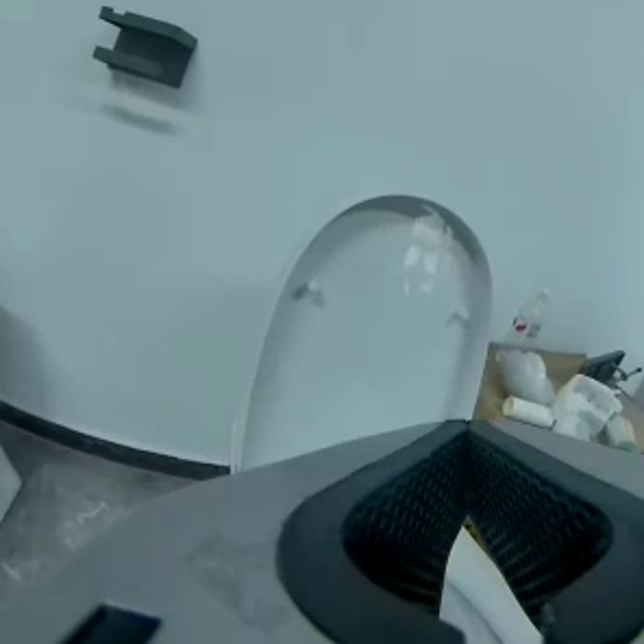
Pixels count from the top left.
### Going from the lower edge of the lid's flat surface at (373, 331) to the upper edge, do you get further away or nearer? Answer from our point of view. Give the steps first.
Normal (right, down, forward): [0.14, 0.33, -0.94]
Result: Nearer.

